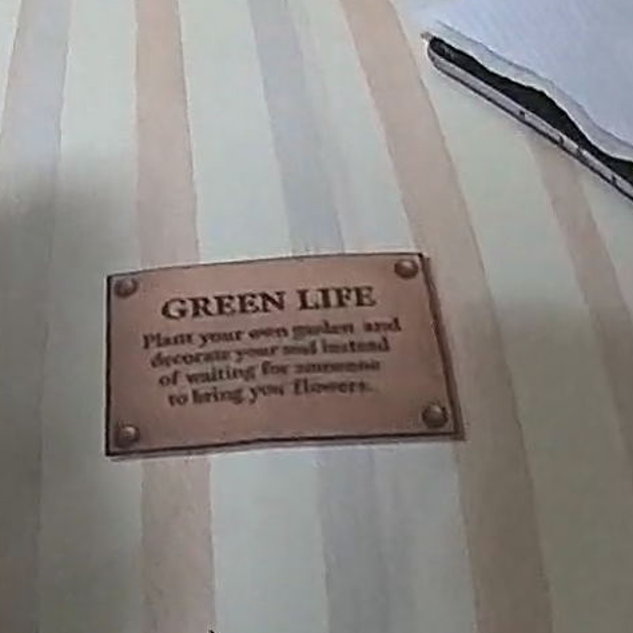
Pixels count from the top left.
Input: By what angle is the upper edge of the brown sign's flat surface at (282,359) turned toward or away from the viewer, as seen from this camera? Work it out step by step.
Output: Normal (right, down, forward): (0.01, -0.57, -0.82)
Result: 32° away
